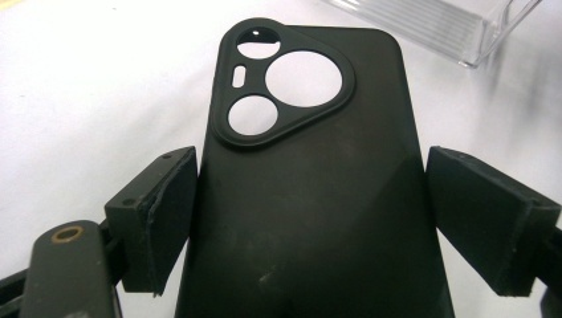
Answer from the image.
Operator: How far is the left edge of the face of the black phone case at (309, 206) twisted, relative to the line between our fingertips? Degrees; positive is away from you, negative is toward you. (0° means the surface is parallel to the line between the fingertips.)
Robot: 2
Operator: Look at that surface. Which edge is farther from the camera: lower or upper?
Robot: upper
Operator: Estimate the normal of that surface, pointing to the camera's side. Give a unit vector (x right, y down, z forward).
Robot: (-0.03, -0.36, -0.93)
